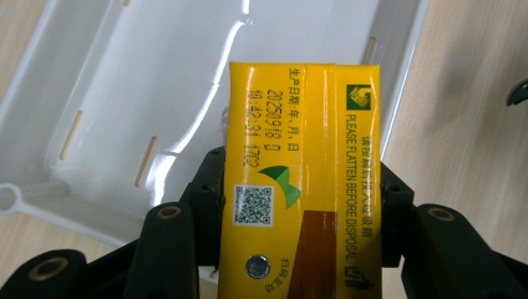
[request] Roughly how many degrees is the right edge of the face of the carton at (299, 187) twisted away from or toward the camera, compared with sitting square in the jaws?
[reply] 1 deg away
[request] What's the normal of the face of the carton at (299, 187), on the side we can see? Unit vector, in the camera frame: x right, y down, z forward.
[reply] x=0.01, y=-0.10, z=-1.00
